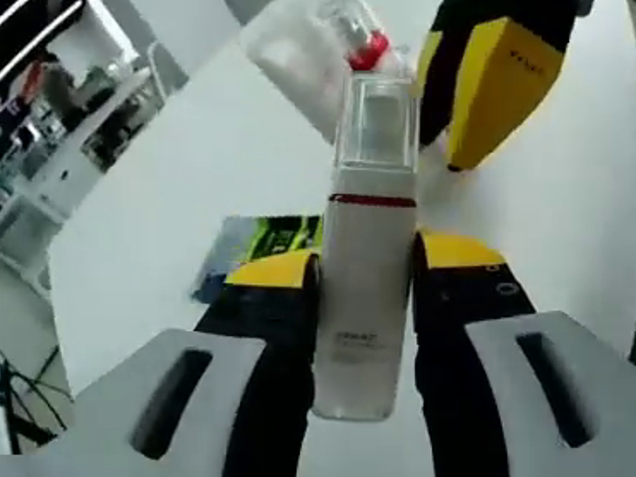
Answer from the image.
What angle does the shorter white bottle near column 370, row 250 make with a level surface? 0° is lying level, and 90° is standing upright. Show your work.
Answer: Ends: lower column 347, row 420; upper column 388, row 75
Axis, upper to lower (right, down, forward): (-0.14, 0.99, 0.00)
Up: (-0.56, -0.49, -0.67)
Result: 24 deg
